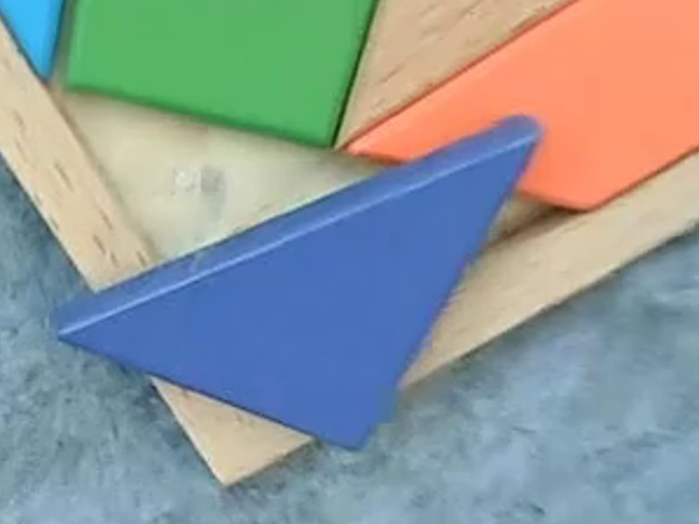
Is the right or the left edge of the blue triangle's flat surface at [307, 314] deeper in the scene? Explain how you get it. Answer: Normal (right, down, forward): x=0.16, y=0.40, z=-0.90
Result: the right edge
